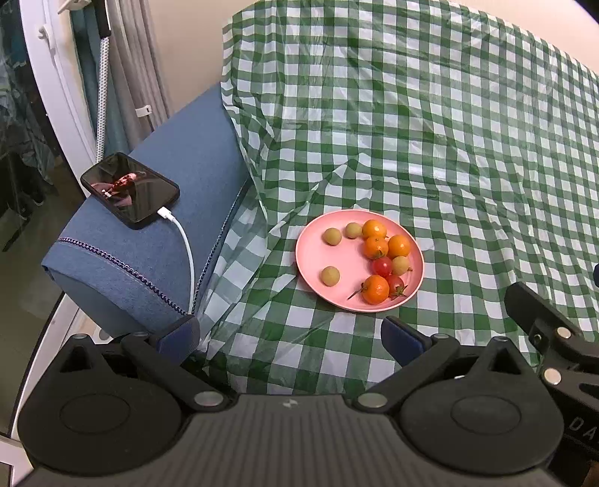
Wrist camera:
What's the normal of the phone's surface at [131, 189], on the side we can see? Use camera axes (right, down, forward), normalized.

(0.16, -0.63, -0.76)

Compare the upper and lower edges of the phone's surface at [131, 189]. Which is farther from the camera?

the upper edge

